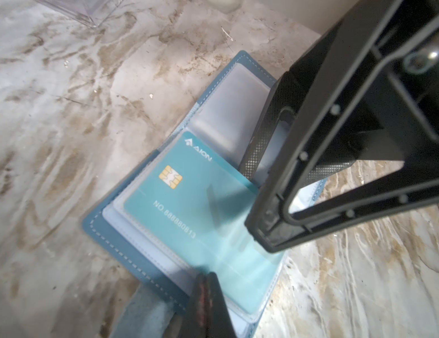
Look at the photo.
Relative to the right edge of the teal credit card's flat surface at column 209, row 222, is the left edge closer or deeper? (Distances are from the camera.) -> closer
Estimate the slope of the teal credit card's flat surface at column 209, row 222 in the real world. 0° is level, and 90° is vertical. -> 9 degrees
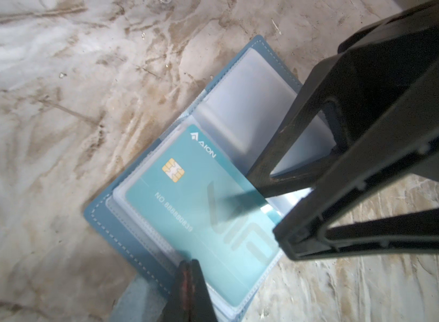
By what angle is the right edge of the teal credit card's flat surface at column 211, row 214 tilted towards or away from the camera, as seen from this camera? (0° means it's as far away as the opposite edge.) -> away by 16 degrees
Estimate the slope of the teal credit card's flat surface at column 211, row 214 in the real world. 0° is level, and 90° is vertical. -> 11 degrees
